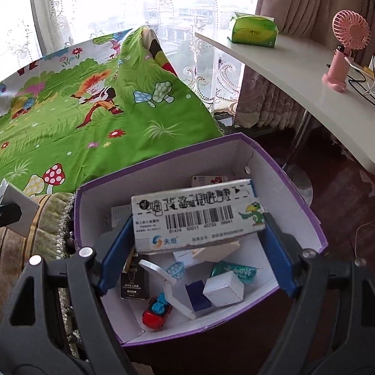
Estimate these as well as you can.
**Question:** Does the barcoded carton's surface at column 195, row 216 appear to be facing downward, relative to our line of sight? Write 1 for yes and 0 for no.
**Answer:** 0

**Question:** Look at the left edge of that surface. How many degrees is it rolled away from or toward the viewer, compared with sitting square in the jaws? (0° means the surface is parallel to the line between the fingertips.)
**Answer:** Toward the viewer by 2 degrees.

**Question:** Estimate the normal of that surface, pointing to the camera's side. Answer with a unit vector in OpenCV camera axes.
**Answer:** (-0.01, -0.36, -0.93)

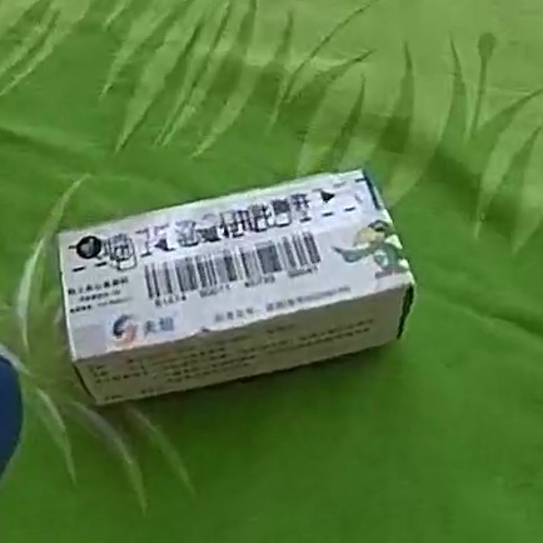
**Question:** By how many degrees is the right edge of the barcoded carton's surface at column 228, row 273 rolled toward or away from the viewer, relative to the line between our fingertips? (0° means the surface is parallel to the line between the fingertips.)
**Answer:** Away from the viewer by 2 degrees.

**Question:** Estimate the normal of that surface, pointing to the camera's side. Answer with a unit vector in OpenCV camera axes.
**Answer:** (-0.03, -0.50, -0.87)

